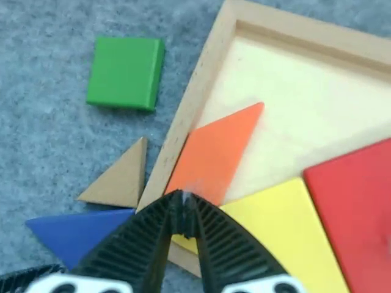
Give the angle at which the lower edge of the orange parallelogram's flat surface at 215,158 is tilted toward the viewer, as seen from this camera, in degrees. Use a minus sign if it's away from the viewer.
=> 1
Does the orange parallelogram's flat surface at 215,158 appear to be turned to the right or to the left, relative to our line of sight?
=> left
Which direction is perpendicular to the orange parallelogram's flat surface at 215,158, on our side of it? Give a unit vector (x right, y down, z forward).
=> [-0.26, -0.05, -0.96]
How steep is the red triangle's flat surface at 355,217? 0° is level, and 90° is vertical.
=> 2 deg
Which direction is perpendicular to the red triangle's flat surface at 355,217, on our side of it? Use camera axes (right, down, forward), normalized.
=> [-0.26, -0.03, -0.97]
